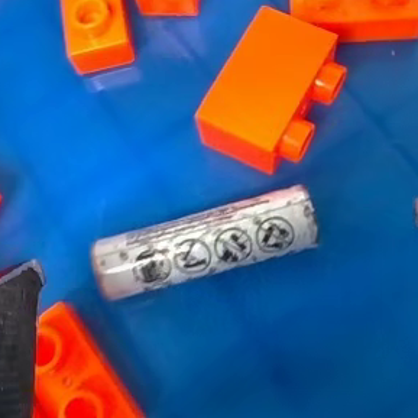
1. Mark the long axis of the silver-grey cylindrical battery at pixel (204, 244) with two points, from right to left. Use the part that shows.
(315, 212) and (95, 276)
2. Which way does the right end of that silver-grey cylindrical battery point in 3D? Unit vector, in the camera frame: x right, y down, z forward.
(0.96, -0.29, -0.02)
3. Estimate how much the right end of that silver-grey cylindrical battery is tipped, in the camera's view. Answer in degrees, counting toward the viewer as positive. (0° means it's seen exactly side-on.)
3
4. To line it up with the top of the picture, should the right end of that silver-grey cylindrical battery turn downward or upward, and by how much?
Turn it 16 deg down.
